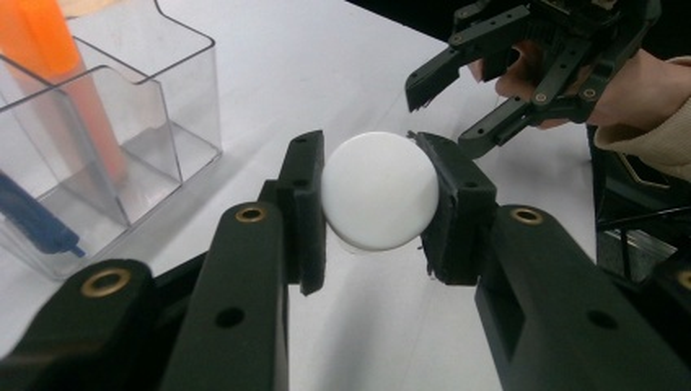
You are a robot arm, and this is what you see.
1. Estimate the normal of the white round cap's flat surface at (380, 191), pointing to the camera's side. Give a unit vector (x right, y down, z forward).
(0.00, -0.19, -0.98)
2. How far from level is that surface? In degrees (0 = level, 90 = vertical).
31 degrees.
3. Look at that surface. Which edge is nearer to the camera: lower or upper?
The lower edge.
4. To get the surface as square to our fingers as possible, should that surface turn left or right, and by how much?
0 degrees.
